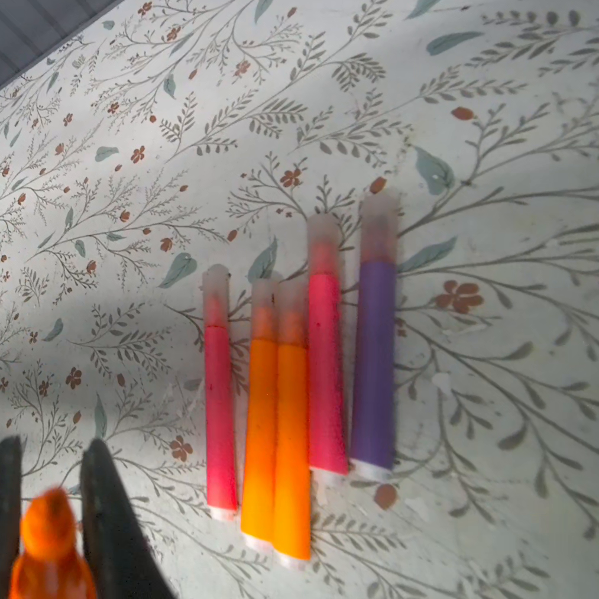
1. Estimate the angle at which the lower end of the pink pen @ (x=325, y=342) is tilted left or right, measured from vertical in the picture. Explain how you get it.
Ends: lower (x=329, y=486); upper (x=321, y=213)
Result: 2 deg right
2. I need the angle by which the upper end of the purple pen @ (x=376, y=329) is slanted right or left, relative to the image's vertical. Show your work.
Ends: upper (x=381, y=190); lower (x=372, y=480)
Result: 2 deg right
